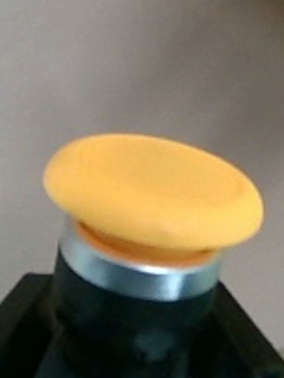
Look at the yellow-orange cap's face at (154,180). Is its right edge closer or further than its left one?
Further.
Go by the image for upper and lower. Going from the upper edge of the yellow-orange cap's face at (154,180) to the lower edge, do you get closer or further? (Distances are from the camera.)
Closer.
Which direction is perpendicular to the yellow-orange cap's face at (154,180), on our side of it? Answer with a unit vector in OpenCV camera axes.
x=0.15, y=-0.87, z=-0.47
